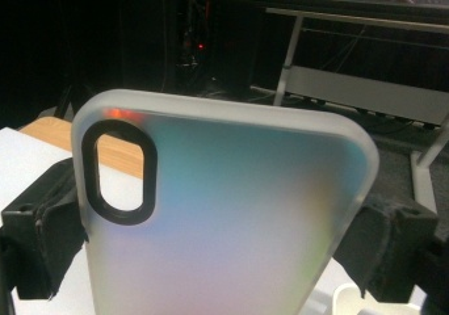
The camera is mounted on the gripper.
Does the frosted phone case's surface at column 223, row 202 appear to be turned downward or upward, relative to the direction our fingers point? Downward.
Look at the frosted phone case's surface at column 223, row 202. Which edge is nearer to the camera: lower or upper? The upper edge.
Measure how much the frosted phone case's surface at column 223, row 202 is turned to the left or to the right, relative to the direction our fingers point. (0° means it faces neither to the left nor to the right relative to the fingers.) 6° to the left.
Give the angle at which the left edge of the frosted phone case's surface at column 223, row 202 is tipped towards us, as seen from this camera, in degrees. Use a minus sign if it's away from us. 4
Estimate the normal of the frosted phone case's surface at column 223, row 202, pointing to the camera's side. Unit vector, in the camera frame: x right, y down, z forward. [0.07, 0.48, -0.88]
